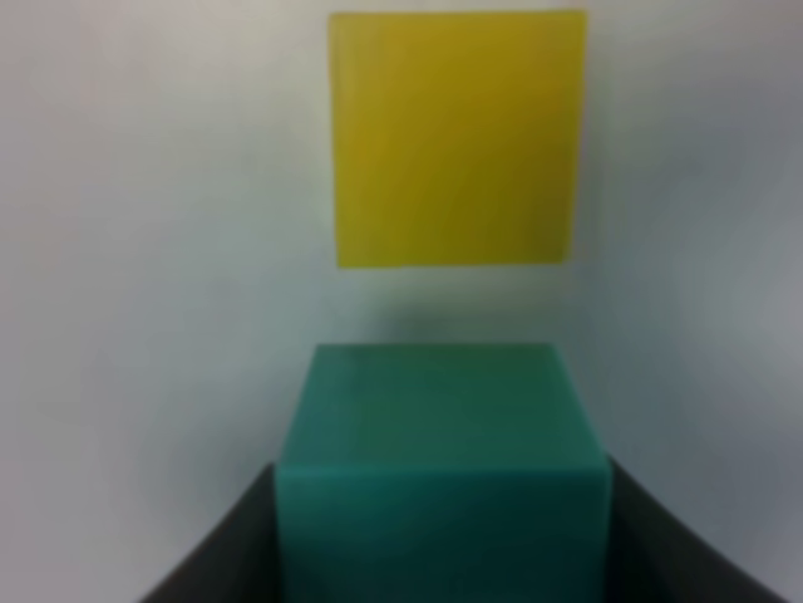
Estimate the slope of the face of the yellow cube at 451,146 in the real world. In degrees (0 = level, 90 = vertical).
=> 2 degrees
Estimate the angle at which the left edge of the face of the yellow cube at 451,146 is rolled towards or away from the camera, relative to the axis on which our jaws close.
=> towards the camera by 2 degrees
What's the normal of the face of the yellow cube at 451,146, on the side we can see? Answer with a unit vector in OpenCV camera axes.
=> (0.06, 0.28, -0.96)
